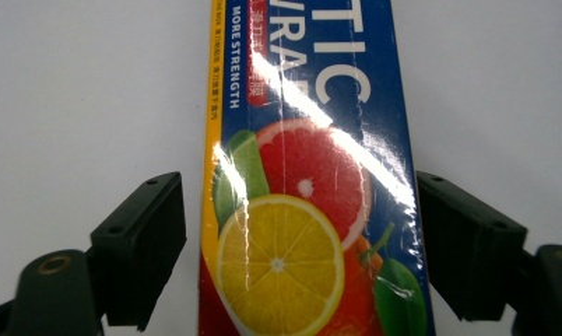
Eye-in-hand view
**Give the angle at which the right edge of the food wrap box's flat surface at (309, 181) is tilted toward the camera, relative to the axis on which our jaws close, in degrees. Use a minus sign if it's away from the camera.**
6

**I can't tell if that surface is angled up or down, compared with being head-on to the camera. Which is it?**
Up.

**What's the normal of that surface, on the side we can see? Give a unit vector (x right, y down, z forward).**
(-0.04, -0.25, -0.97)

